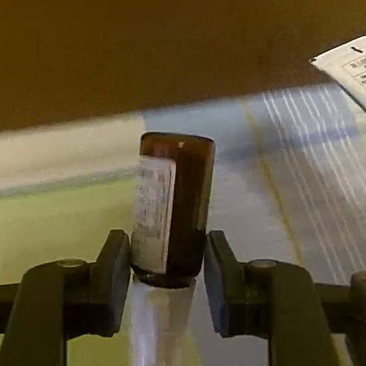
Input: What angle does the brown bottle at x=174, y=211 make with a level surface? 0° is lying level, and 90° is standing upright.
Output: 22 degrees.
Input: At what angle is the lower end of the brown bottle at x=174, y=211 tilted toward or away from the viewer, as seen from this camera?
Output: 5 degrees toward the viewer.
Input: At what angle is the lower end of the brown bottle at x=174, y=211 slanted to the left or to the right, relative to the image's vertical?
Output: 7 degrees to the left.
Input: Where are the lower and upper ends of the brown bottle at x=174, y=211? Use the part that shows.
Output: x=164, y=287 and x=184, y=134
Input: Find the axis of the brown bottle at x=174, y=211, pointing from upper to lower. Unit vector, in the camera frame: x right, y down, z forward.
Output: [-0.12, 0.98, -0.15]
